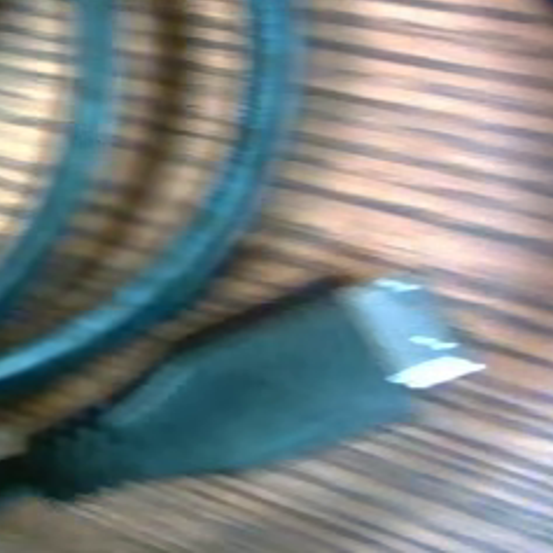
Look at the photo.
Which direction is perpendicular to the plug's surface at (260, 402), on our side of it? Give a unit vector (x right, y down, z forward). x=0.18, y=0.20, z=-0.96
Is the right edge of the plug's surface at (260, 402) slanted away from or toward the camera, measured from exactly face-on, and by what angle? 9 degrees away from the camera
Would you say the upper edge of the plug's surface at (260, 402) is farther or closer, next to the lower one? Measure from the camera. Closer
